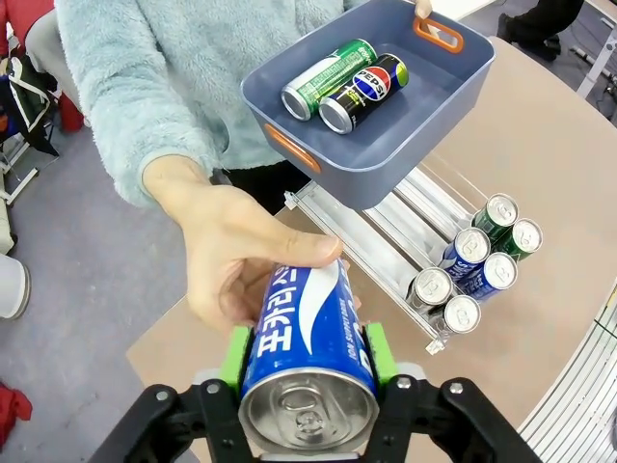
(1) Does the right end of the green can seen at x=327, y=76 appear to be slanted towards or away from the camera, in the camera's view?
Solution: away
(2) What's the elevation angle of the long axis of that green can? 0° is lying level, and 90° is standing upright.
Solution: 1 deg
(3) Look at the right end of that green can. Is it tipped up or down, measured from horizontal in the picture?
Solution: up
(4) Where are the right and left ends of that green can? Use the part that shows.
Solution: x=369, y=43 and x=287, y=110
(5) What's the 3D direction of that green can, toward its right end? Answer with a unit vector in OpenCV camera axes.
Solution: x=0.69, y=-0.71, z=0.15
